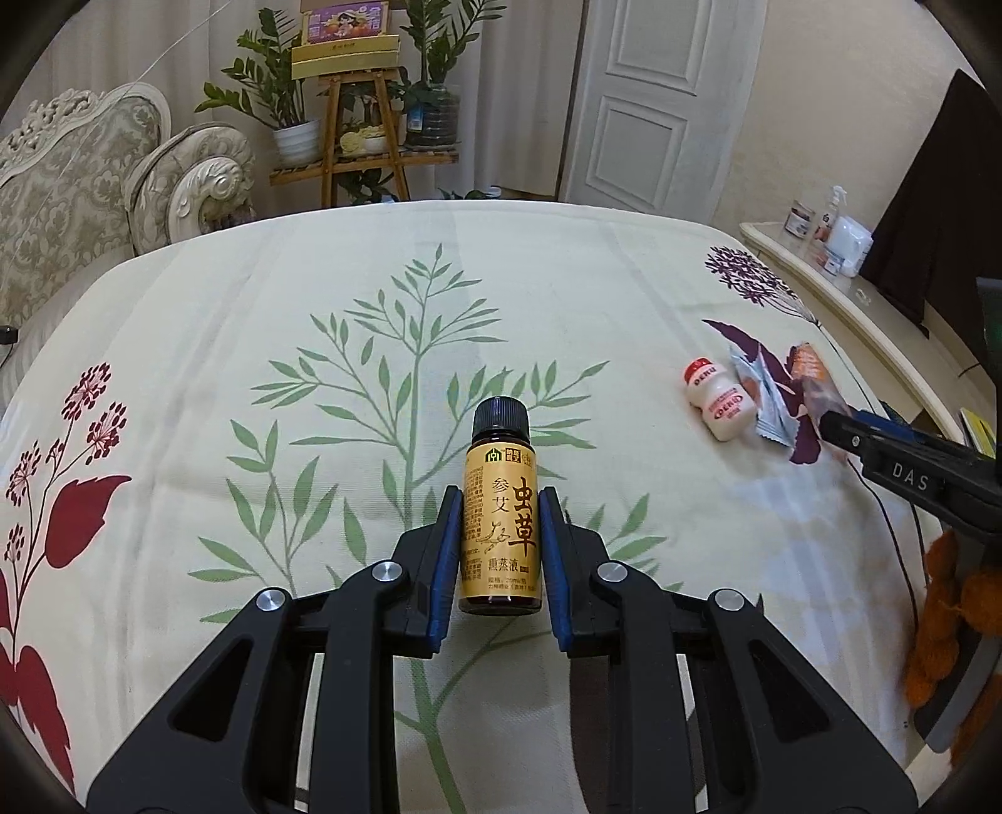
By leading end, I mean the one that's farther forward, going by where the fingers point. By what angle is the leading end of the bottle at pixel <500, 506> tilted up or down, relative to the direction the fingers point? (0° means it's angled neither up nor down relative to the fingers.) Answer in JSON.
{"direction": "up", "degrees": 35}
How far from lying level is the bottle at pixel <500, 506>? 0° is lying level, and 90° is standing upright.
0°
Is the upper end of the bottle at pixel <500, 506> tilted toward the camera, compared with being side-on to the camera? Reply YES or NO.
NO
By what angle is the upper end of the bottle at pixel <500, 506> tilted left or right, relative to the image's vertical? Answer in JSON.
{"direction": "none", "degrees": 0}
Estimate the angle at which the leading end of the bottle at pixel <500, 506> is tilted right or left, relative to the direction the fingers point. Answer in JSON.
{"direction": "none", "degrees": 0}
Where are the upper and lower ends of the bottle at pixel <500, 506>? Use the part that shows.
<501, 396> and <500, 615>
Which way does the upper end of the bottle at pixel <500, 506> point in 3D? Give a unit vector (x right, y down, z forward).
(0.00, -0.77, 0.64)
